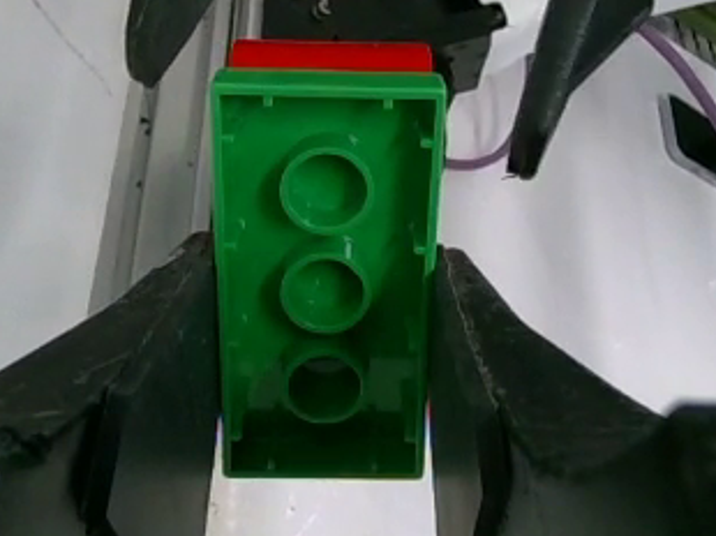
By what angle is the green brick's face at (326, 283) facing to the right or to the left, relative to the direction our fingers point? right by 4°
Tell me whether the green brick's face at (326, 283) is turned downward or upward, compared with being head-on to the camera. down
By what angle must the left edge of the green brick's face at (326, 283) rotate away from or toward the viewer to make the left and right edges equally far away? turn it away from the viewer by 1°
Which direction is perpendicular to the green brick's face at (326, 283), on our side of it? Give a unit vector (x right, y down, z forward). (0.05, 0.38, -0.93)
